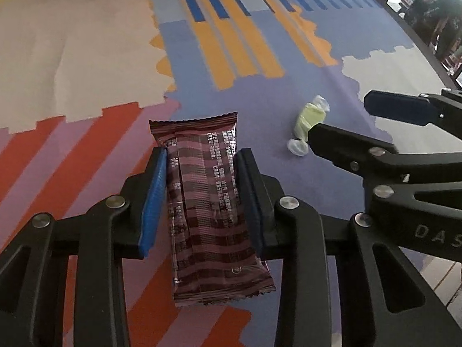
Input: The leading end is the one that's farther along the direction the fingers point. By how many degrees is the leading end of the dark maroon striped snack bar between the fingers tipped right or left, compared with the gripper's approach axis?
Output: left by 8 degrees
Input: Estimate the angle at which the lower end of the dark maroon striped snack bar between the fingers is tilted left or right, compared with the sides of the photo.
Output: right by 8 degrees
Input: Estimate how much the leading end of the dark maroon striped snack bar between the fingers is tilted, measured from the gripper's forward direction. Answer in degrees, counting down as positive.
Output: -37
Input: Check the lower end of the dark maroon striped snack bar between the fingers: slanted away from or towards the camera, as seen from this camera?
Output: towards the camera
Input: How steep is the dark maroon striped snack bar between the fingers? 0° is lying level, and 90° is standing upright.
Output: 3 degrees
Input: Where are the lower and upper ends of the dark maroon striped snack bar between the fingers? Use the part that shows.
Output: 220,303 and 194,114
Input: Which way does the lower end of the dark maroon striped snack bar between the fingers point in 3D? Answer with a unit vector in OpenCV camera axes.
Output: (0.17, 0.94, -0.31)
